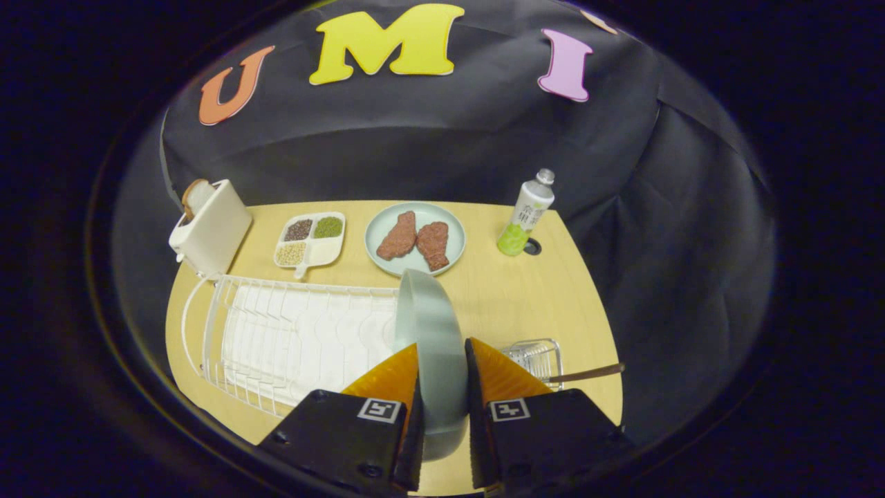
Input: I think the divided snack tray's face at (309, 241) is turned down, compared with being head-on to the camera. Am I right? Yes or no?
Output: no
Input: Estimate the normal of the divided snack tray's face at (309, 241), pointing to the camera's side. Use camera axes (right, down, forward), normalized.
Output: [0.13, -0.64, -0.76]
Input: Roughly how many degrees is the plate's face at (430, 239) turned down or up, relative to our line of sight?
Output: up by 42°
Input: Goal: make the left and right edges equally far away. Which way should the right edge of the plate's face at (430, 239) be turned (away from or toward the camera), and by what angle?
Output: turn it toward the camera by 3°
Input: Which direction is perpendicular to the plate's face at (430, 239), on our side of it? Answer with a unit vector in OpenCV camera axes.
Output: [0.08, -0.63, -0.77]
